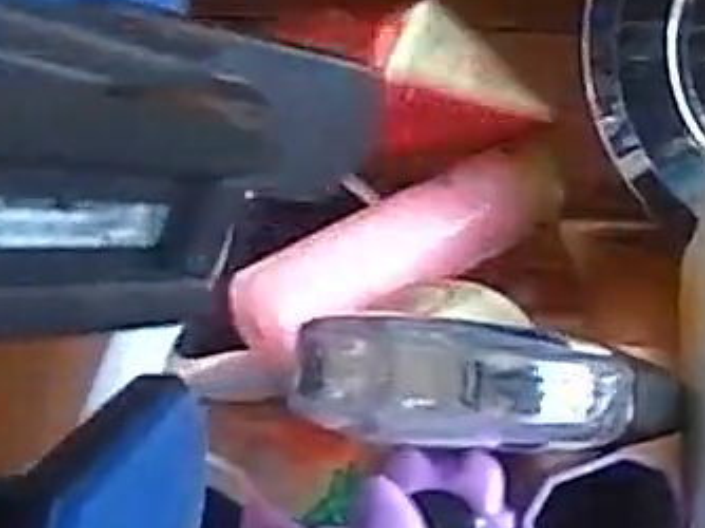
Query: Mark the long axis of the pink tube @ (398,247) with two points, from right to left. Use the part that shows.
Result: (562,174) and (234,318)
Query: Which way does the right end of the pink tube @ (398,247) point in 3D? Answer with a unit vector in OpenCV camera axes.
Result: x=0.86, y=-0.38, z=0.34
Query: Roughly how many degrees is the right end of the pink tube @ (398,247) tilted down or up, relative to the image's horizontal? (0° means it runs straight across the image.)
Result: Up by 24°
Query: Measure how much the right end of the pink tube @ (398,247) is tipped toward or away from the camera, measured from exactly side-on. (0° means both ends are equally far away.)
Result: Away by 22°
